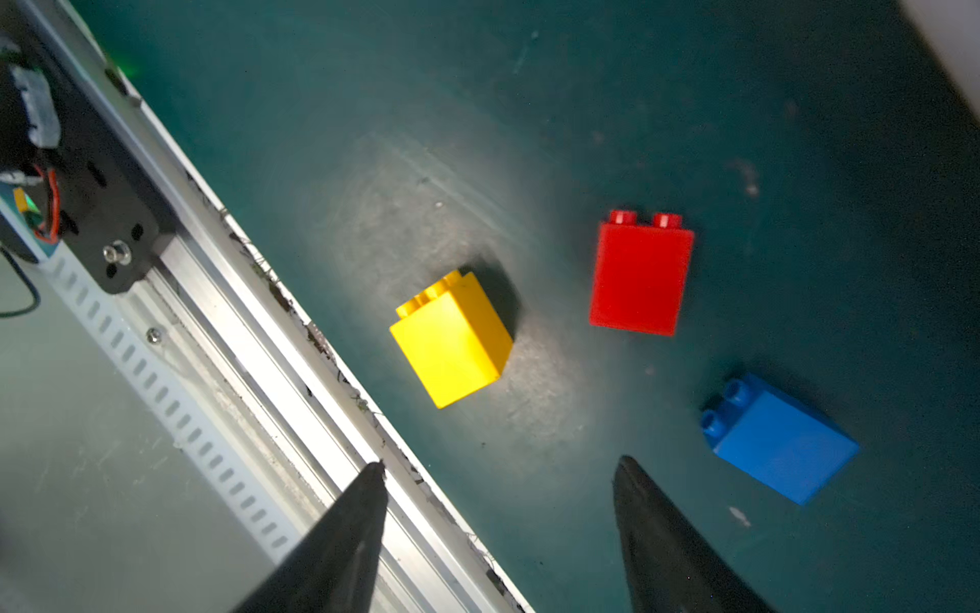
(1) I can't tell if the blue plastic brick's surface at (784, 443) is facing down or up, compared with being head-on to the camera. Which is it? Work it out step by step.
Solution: Normal (right, down, forward): [-0.24, 0.30, -0.92]
Result: down
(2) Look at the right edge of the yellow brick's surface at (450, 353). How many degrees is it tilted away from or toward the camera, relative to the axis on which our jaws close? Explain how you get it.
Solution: Normal (right, down, forward): [-0.21, 0.29, -0.93]
Line between the fingertips: [1.00, 0.00, 0.01]
Result: toward the camera by 12 degrees
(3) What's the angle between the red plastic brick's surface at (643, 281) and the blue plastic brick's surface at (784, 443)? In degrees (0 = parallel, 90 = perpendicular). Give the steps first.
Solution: Normal (right, down, forward): [-0.21, 0.28, -0.94]
Other normal: [-0.24, 0.30, -0.92]
Result: 2 degrees
